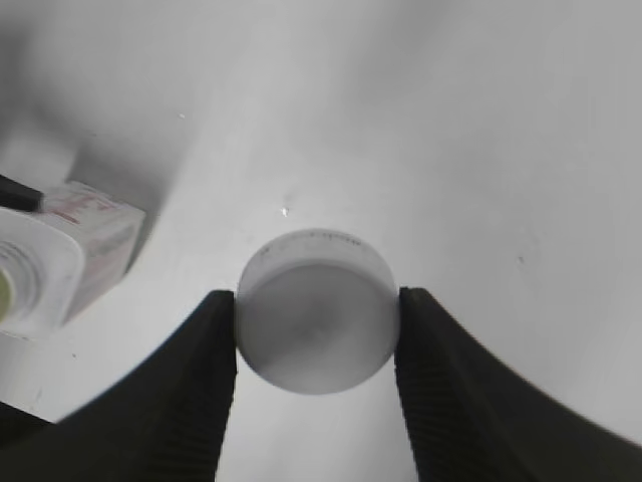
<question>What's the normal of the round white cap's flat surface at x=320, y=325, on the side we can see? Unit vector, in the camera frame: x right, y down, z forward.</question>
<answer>x=-0.05, y=0.39, z=-0.92</answer>
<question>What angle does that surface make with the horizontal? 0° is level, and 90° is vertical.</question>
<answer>11°.</answer>
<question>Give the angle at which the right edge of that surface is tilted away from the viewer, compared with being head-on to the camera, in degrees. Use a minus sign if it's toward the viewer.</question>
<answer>-3</answer>
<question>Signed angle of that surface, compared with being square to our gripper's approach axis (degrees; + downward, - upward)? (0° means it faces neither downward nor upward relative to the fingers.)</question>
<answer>-4</answer>
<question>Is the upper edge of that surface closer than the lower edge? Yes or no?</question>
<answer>Yes.</answer>
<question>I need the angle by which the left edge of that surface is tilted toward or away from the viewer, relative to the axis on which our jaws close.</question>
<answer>4° away.</answer>
